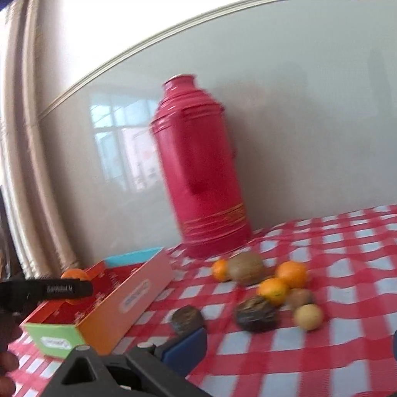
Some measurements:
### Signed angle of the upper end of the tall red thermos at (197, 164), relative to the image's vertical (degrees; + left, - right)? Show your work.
Ends: upper (182, 74); lower (218, 255)
Result: 11

